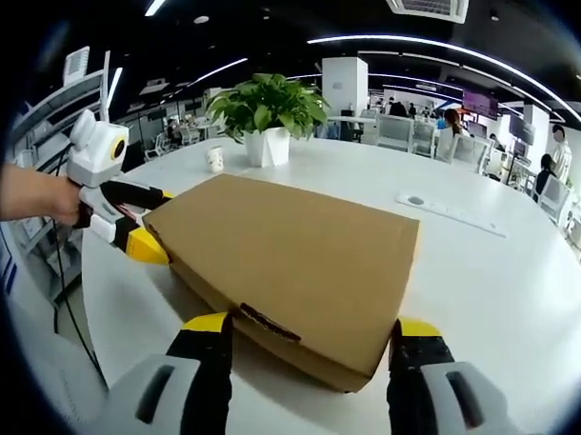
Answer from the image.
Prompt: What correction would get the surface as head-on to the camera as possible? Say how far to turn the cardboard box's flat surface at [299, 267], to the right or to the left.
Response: turn it right by 5 degrees

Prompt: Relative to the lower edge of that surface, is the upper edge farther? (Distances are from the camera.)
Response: yes

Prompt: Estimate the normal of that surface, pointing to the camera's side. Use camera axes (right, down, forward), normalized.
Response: [-0.08, -0.84, -0.54]

